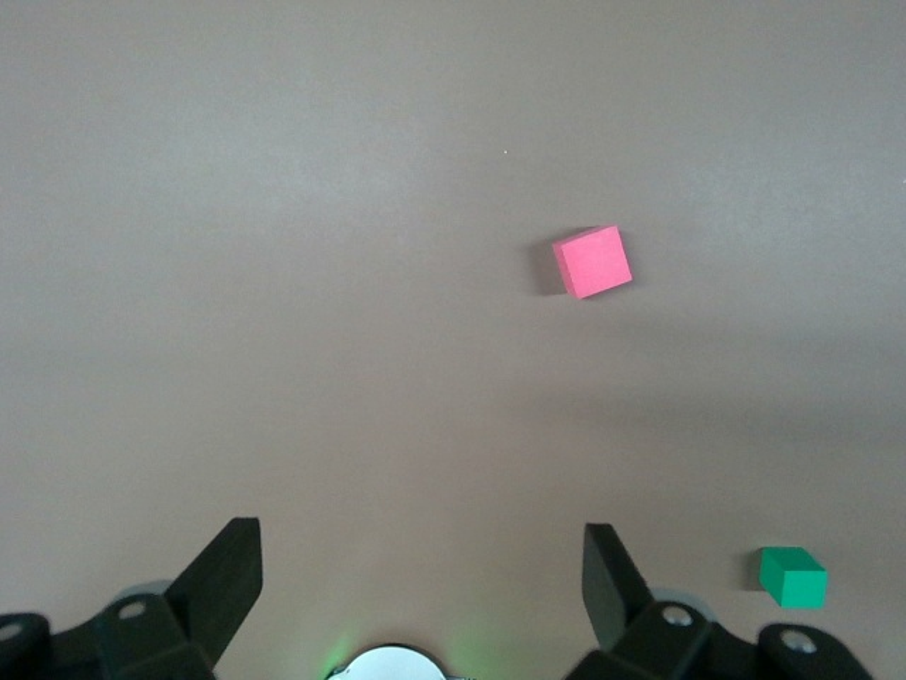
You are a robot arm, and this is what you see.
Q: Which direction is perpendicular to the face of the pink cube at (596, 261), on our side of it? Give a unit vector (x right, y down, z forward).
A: (-0.07, 0.17, -0.98)
